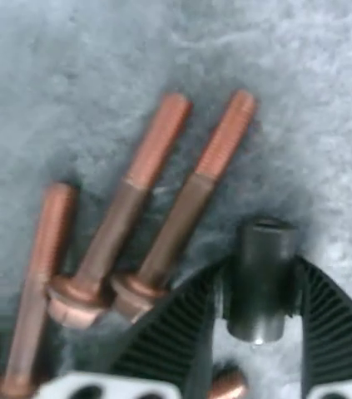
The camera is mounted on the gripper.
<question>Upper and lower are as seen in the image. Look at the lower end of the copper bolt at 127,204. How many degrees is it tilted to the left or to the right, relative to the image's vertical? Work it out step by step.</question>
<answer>Ends: lower 65,326; upper 182,96
Result: 27 degrees to the left</answer>
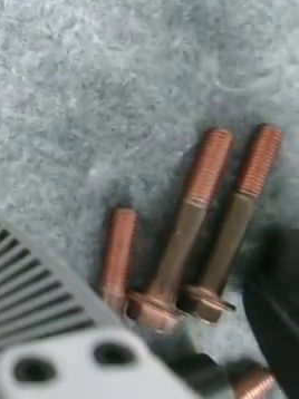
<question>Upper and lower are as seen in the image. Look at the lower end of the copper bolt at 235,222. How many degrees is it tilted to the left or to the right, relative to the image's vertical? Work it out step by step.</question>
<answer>Ends: lower 200,318; upper 271,125
Result: 20 degrees to the left</answer>
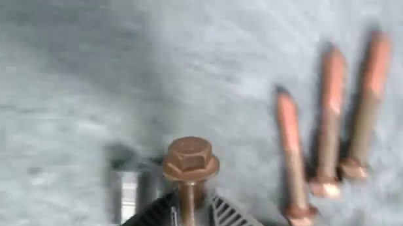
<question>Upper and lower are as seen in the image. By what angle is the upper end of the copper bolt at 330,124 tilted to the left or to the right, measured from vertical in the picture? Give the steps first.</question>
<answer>Ends: upper 336,47; lower 324,197
Result: 5 degrees to the right</answer>
